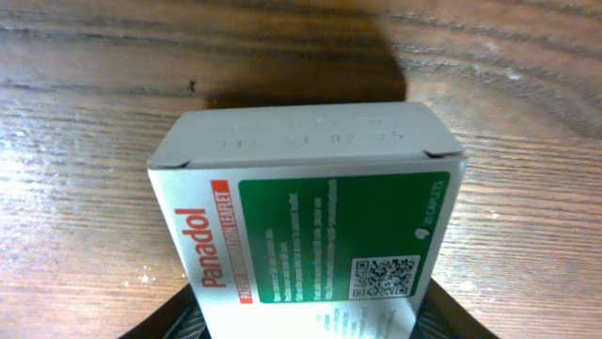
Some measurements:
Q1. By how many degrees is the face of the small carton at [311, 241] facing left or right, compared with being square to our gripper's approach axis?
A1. 1° right.

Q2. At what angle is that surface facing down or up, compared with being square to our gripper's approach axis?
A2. 7° down.

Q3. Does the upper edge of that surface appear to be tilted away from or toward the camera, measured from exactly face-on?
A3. Toward.

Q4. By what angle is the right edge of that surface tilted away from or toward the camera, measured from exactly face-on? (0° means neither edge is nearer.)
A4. 3° away.

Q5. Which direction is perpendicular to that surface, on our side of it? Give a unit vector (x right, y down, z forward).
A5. [0.02, 0.52, -0.85]

